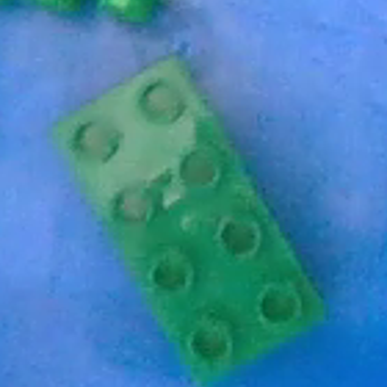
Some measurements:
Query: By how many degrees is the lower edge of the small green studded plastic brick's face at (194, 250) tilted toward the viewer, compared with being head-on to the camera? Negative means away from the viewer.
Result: -8
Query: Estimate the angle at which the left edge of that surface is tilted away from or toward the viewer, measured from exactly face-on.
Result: 0°.
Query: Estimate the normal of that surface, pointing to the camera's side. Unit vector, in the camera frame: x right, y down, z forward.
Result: (-0.01, 0.09, -1.00)
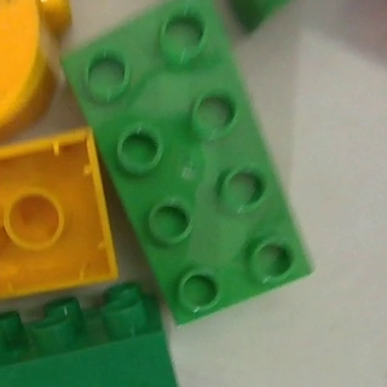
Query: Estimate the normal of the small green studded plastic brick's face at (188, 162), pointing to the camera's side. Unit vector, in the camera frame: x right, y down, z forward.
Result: (0.13, 0.05, -0.99)
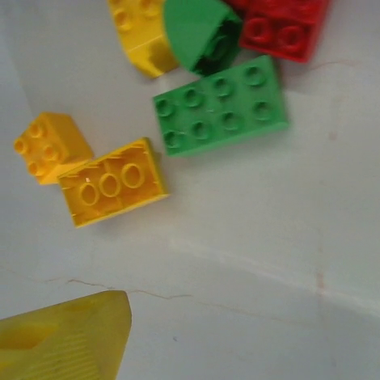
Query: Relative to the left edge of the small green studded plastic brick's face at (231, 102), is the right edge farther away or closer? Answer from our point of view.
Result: Closer.
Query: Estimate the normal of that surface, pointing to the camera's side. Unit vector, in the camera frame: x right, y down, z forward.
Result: (-0.47, 0.12, -0.87)
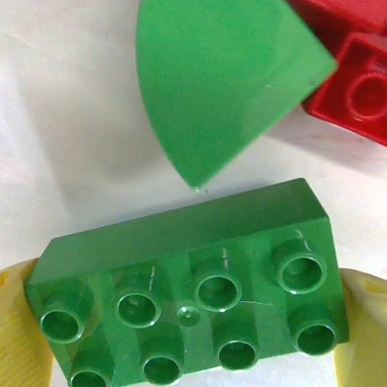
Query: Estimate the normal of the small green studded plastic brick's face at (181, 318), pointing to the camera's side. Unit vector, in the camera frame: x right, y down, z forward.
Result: (0.01, 0.34, -0.94)
